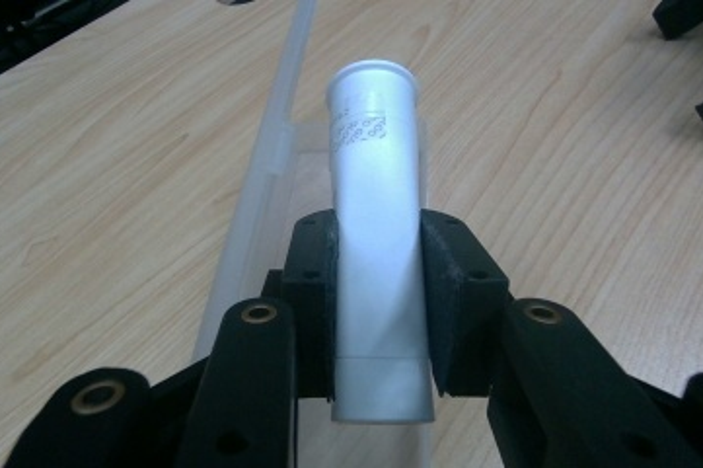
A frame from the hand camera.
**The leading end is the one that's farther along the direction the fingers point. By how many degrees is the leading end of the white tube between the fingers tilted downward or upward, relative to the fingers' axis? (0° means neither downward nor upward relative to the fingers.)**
52° up.

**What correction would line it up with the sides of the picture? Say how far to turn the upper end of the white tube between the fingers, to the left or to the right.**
Turn it 1° right.

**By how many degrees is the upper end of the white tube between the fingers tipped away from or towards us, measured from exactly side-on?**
23° away.

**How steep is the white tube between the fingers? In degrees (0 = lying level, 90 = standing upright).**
13°.

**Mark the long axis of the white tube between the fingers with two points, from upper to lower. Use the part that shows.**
column 373, row 60 and column 381, row 423

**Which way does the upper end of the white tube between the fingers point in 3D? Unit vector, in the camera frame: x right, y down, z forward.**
(0.00, -0.94, 0.35)

